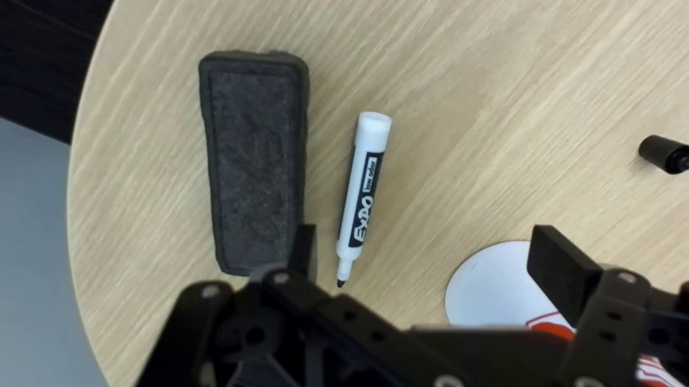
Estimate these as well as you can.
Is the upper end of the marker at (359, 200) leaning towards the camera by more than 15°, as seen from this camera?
Yes.
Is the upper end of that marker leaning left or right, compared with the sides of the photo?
Right.
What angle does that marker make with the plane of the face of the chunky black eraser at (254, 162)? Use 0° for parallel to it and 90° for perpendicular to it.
0°.
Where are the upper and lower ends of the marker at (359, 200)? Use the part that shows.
(377, 112) and (341, 287)
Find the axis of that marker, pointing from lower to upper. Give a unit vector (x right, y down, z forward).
[0.17, -0.89, -0.42]
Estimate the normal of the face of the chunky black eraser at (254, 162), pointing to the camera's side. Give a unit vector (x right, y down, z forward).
[0.04, 0.43, -0.90]
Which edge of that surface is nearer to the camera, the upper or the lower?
Upper.
